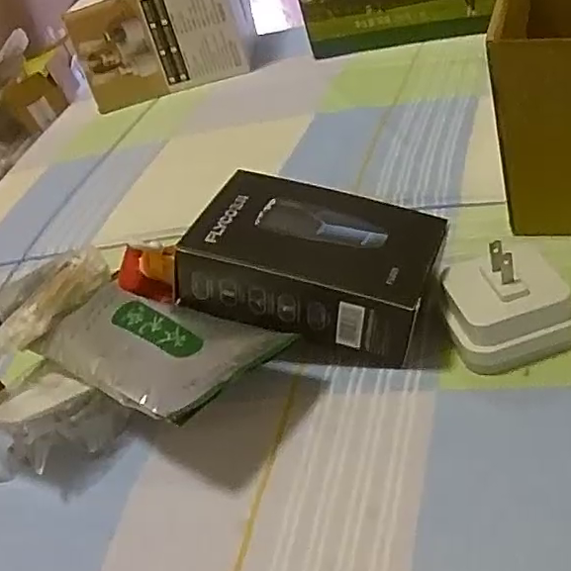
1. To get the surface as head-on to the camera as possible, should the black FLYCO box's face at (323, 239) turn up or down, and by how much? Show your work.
Normal (right, down, forward): [0.01, -0.74, -0.67]
Result: turn it 51 deg down
